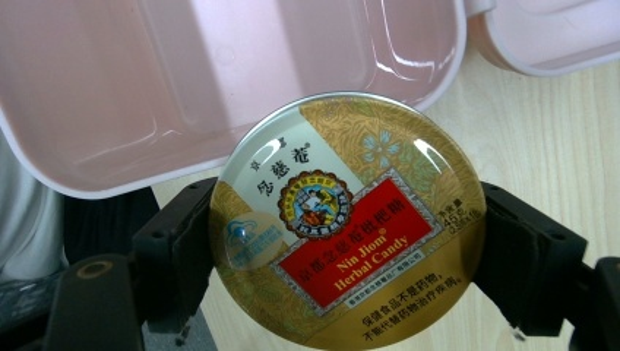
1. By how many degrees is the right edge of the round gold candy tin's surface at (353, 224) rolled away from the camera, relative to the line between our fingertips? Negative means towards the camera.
-1
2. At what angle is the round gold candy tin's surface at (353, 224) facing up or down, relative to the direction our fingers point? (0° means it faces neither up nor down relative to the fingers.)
4 degrees up
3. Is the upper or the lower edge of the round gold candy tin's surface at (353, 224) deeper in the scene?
lower
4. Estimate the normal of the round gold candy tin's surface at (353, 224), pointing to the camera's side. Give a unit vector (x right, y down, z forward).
[-0.02, 0.25, -0.97]
